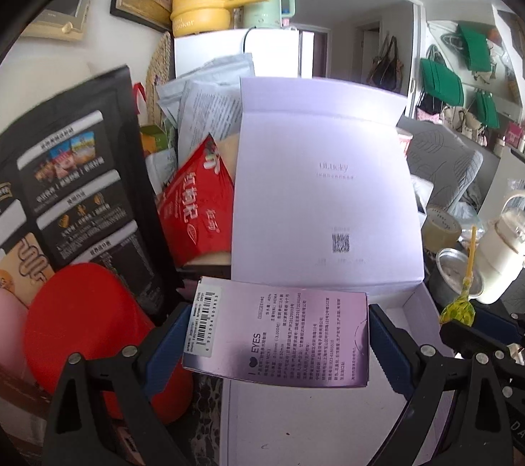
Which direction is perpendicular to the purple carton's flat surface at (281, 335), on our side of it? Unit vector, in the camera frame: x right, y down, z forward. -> x=-0.04, y=-0.57, z=-0.82
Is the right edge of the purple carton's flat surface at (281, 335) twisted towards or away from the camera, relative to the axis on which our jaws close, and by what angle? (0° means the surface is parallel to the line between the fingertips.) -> 0°
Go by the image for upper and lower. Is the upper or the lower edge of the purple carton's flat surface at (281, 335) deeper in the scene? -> upper
